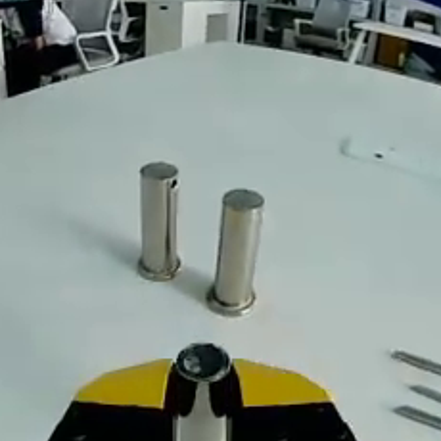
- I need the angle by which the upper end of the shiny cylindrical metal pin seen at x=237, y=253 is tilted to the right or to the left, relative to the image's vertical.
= Right by 7 degrees
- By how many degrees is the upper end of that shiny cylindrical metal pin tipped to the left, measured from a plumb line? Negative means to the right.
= 1
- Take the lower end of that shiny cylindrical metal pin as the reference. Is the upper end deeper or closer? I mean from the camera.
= Closer
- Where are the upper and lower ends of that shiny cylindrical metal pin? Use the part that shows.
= x=244, y=190 and x=229, y=315
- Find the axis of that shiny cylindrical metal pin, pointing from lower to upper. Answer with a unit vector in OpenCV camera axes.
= (0.07, -0.85, -0.52)
